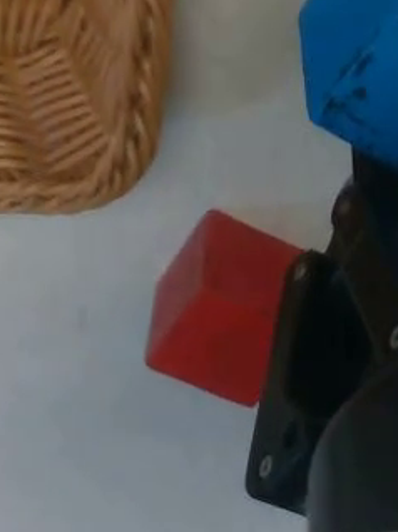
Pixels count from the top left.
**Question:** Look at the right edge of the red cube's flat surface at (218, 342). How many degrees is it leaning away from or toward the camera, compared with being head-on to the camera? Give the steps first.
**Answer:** Normal (right, down, forward): [-0.06, 0.64, -0.76]
Result: toward the camera by 3 degrees

